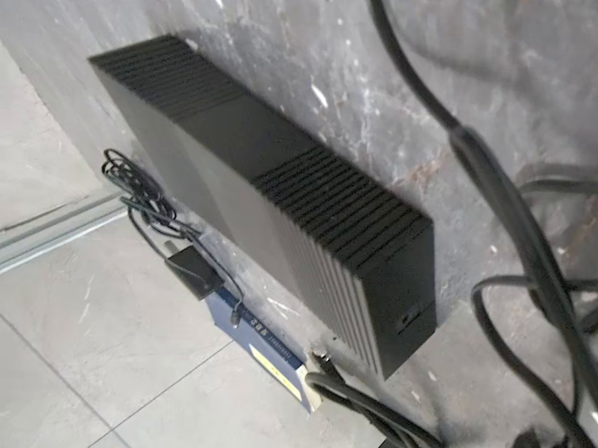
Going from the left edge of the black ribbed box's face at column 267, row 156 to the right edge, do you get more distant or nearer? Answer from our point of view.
Nearer
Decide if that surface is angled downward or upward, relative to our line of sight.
Upward
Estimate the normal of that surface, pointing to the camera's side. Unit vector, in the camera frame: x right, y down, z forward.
x=-0.23, y=-0.66, z=-0.72
